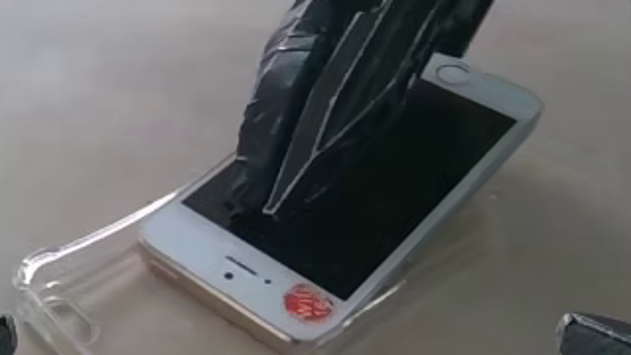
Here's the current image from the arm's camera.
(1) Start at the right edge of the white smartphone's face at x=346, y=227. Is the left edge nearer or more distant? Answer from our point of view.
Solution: nearer
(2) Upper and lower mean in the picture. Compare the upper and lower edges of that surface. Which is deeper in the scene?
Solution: upper
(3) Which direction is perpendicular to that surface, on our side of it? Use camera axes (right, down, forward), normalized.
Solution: (0.09, -0.68, -0.72)
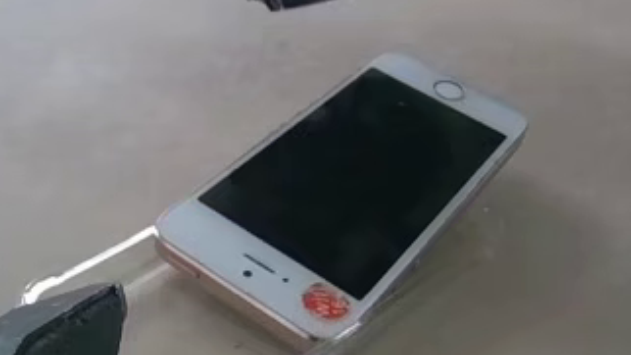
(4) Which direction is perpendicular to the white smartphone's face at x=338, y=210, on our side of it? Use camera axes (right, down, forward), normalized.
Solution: (0.11, -0.71, -0.69)
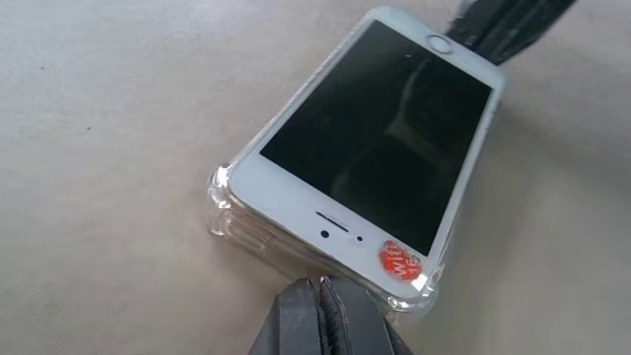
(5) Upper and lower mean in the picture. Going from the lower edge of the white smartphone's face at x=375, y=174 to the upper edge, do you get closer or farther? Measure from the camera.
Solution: farther
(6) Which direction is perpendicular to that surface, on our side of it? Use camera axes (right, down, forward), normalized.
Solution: (0.34, -0.59, -0.73)
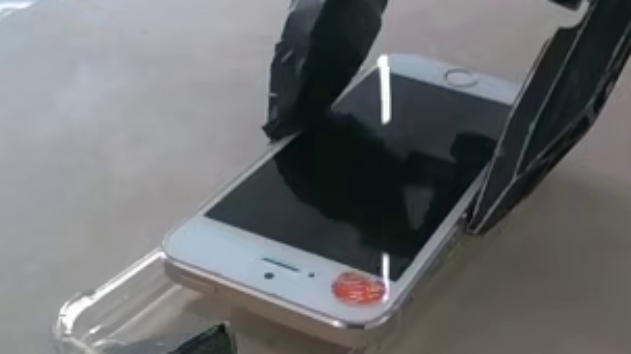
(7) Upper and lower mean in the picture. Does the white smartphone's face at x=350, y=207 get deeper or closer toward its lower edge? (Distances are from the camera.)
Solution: closer
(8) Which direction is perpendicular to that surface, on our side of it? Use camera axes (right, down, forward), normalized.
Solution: (-0.04, -0.81, -0.58)
